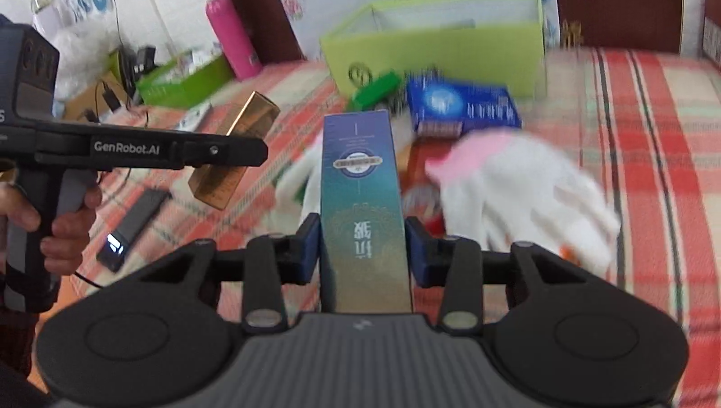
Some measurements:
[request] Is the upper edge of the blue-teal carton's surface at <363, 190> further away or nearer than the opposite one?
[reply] Further away.
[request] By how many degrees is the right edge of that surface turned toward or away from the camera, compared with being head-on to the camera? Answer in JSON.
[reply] {"direction": "toward", "degrees": 8}
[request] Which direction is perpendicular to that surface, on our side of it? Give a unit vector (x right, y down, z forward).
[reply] x=-0.12, y=-0.60, z=-0.79
